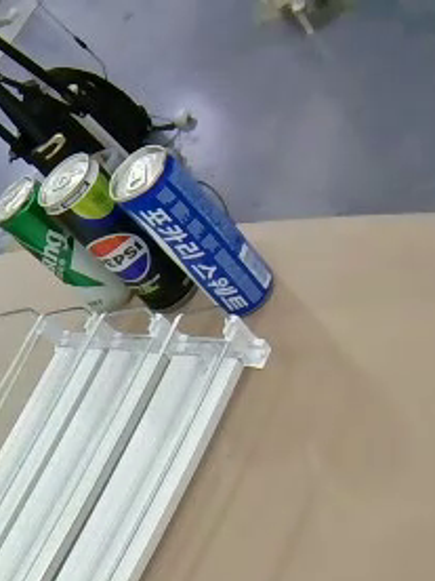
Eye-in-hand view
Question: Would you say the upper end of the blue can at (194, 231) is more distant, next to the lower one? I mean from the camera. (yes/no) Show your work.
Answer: Ends: upper (124, 161); lower (262, 304)
Axis, lower to upper (right, down, forward): (-0.59, -0.61, -0.53)
Result: no

